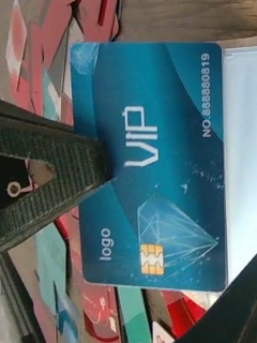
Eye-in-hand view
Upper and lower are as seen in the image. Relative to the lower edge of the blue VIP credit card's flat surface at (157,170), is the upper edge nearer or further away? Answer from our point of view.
Nearer.
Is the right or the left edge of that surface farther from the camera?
Left.
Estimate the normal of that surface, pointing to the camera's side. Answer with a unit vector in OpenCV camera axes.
[-0.53, 0.21, -0.82]
